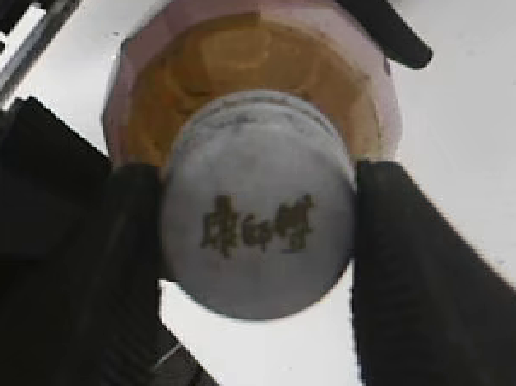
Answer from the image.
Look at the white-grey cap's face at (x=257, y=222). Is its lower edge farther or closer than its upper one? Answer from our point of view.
Farther.
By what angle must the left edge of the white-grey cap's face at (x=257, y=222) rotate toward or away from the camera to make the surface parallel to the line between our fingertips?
Turn it toward the camera by 3°.
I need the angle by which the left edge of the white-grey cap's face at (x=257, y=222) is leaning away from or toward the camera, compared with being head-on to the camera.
Away by 2°.
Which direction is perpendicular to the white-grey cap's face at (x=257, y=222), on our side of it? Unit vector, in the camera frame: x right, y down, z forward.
x=-0.03, y=0.23, z=-0.97
